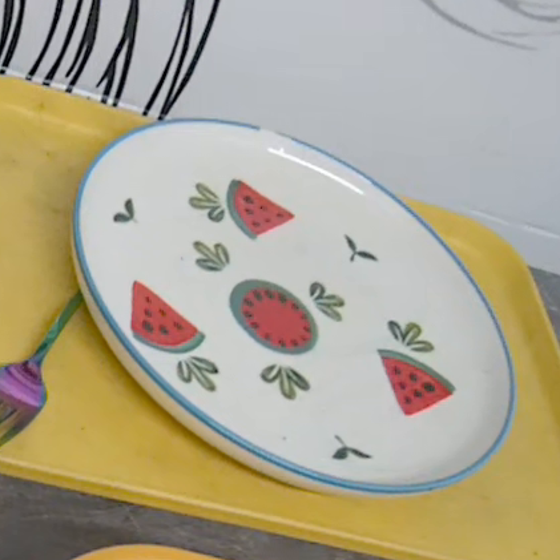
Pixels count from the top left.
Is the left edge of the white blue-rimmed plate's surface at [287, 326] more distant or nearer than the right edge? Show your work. Normal (right, down, forward): (0.47, -0.71, -0.52)
Result: nearer
